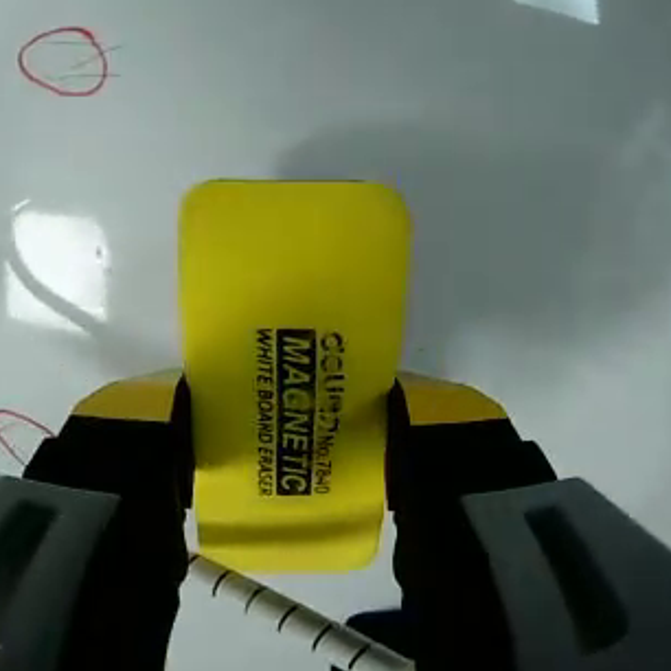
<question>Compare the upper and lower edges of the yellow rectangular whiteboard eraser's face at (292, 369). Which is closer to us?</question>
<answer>the upper edge</answer>
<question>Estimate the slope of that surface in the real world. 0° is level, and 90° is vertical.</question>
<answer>1°</answer>
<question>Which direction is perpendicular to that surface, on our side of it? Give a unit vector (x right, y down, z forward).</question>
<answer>x=0.12, y=0.32, z=-0.94</answer>
